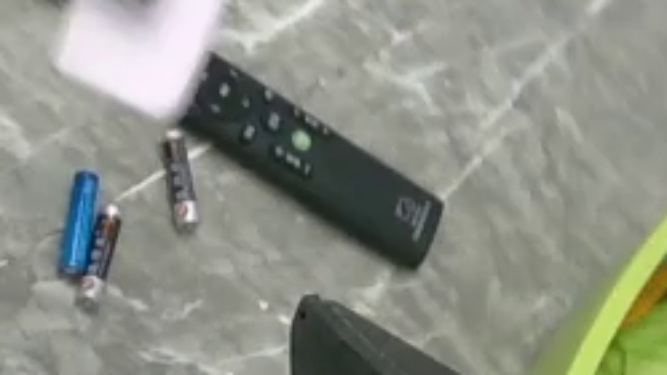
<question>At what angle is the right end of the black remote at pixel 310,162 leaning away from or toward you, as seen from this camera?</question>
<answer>13 degrees away</answer>
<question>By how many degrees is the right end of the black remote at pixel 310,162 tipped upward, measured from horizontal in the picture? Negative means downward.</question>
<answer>-33</answer>
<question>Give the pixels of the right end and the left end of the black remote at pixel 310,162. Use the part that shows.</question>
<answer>435,243 and 190,85</answer>
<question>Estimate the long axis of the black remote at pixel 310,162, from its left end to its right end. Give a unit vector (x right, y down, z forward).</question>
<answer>[0.80, 0.54, 0.25]</answer>
